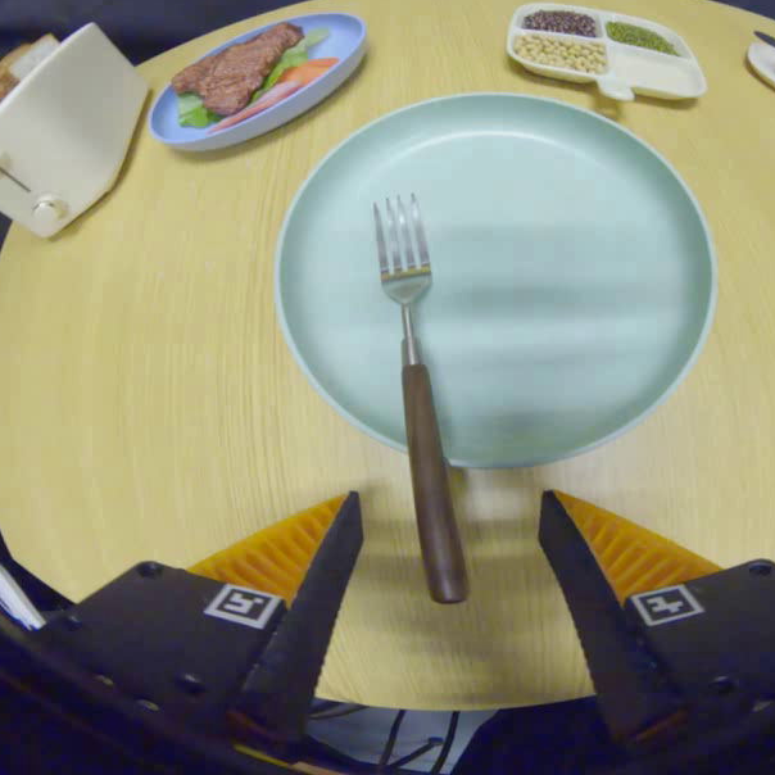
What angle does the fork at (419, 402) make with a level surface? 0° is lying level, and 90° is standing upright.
19°.
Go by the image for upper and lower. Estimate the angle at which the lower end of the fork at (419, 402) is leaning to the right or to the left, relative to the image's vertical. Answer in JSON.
{"direction": "right", "degrees": 8}
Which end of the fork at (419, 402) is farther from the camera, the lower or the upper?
Upper.
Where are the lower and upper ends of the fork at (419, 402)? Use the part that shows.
(452, 603) and (398, 196)
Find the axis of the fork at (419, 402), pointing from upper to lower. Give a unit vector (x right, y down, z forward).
(0.06, 0.90, -0.44)
